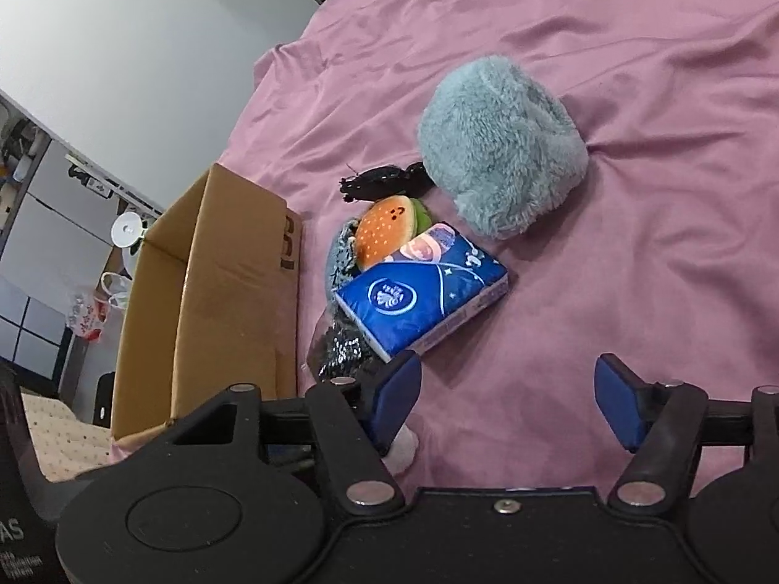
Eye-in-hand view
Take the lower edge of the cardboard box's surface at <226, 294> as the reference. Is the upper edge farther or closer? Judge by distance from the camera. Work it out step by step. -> Normal (right, down, forward): (0.72, -0.36, -0.59)
Result: Farther.
